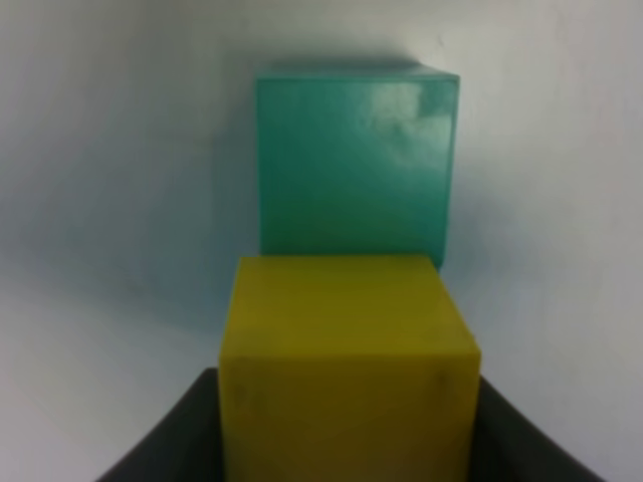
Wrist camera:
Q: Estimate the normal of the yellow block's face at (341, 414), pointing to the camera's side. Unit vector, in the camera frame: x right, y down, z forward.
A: [0.06, 0.30, -0.95]
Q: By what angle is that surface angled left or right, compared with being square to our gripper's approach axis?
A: 4° right.
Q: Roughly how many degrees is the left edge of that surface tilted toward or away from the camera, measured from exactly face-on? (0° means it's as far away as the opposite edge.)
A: 6° toward the camera.
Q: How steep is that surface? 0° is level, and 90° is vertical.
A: 4°.
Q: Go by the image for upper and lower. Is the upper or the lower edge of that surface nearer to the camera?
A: The upper edge.
